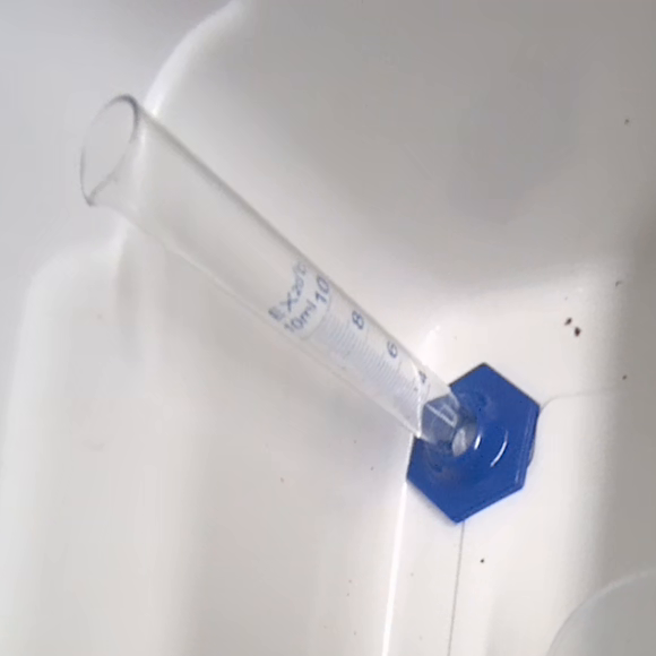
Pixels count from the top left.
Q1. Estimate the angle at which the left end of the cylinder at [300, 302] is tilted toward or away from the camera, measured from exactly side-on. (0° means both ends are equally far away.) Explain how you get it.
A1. Ends: left [89, 130]; right [473, 444]
Axis, right to left (right, down, forward): x=-0.60, y=-0.42, z=-0.68
Result: 44 degrees toward the camera.

